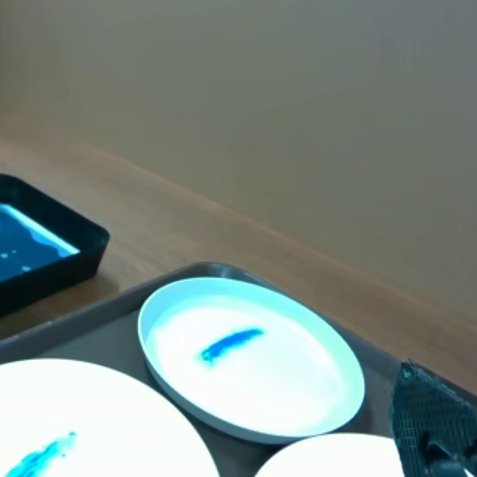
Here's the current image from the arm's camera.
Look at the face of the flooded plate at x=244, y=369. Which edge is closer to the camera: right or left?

left

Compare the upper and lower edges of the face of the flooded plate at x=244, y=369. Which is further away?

upper

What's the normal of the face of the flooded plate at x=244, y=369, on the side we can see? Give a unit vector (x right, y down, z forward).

(0.26, -0.86, -0.43)

